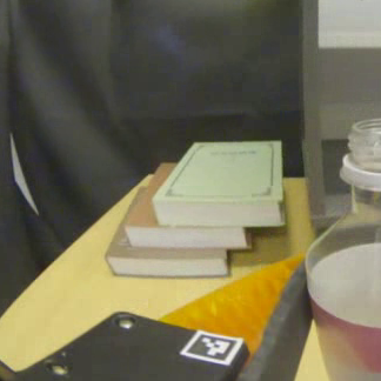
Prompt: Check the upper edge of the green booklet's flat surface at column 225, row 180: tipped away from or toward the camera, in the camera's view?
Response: Away

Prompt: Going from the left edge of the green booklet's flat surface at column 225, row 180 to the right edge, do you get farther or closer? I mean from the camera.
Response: Closer

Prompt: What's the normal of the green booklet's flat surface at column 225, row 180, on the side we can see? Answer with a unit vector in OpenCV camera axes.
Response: x=-0.15, y=-0.89, z=-0.44

